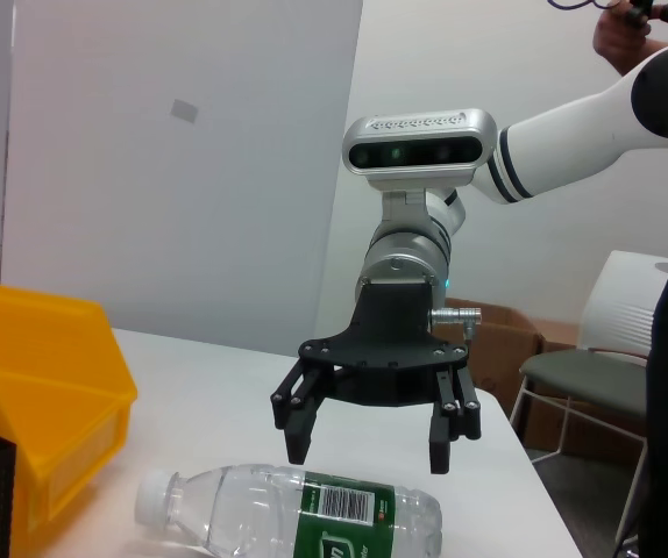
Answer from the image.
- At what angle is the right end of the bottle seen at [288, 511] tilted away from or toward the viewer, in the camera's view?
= Toward by 9°
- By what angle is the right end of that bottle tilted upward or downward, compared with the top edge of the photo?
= Down by 5°
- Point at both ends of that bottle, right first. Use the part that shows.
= [441, 525] and [136, 498]
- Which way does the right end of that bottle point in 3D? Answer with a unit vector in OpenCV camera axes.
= [0.99, 0.03, -0.11]
